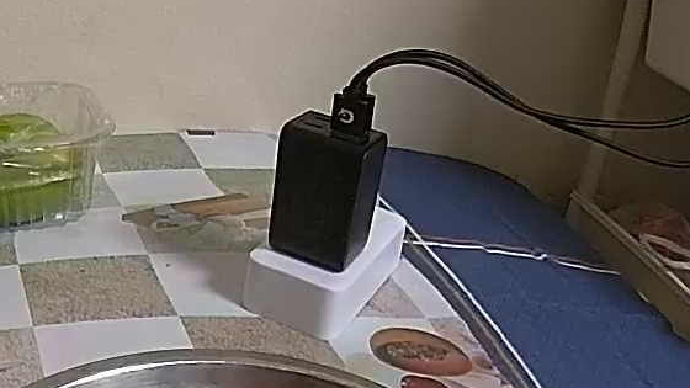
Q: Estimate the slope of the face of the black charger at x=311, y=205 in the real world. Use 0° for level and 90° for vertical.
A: 89°
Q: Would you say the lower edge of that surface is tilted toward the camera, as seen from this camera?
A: nope
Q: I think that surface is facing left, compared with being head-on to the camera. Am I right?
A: yep
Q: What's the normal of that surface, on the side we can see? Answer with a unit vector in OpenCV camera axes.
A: [-0.29, 0.31, -0.90]
